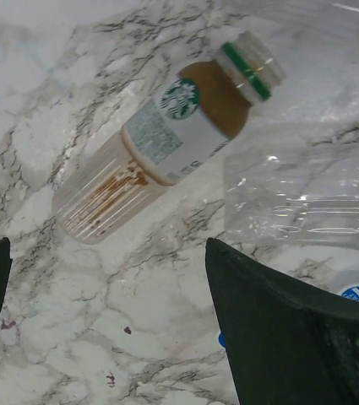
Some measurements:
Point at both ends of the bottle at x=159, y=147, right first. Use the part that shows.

x=266, y=49 and x=67, y=232

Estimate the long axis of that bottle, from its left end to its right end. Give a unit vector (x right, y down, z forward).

x=0.74, y=-0.59, z=-0.32

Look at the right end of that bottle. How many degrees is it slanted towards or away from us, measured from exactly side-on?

18 degrees towards us

